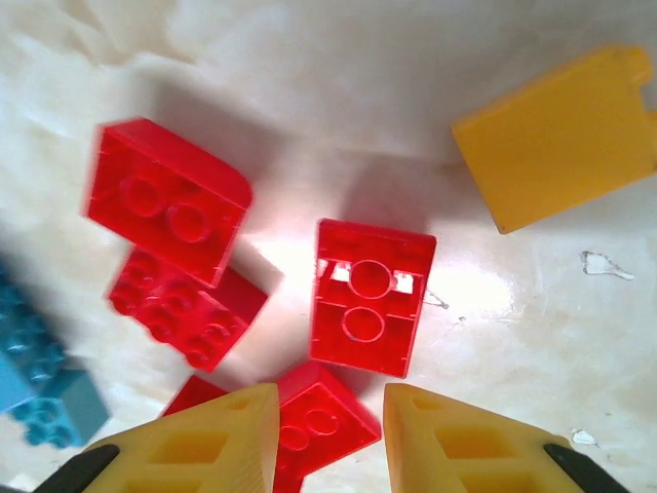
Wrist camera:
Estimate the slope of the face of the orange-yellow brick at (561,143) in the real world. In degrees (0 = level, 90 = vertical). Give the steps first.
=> Normal (right, down, forward): x=-0.23, y=0.41, z=-0.88
Up: x=-0.22, y=0.42, z=-0.88
Result: 1°
